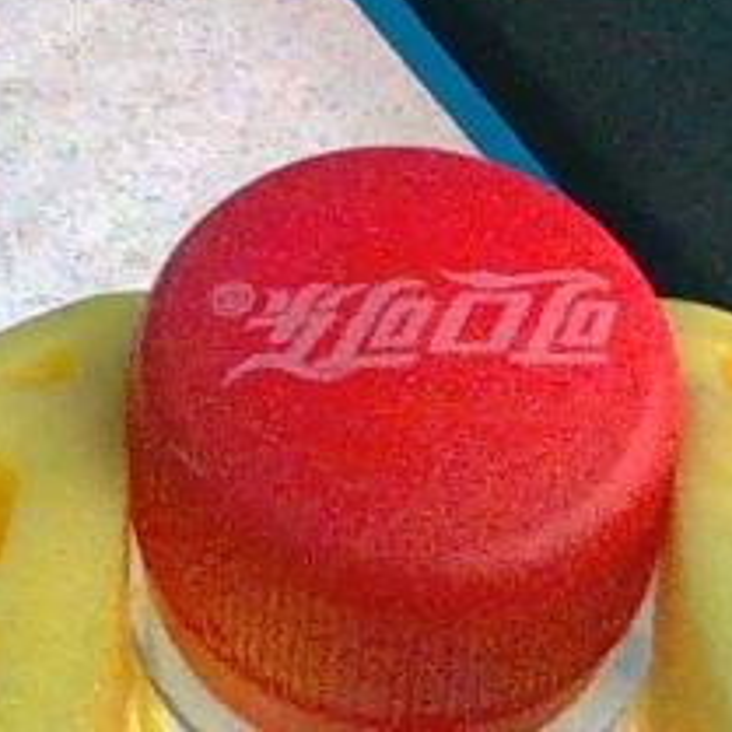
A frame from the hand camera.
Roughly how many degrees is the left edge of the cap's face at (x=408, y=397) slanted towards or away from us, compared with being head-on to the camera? towards by 4 degrees
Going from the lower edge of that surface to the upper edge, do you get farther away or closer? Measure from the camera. farther away
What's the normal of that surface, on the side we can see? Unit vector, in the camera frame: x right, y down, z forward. x=0.04, y=-0.61, z=-0.79
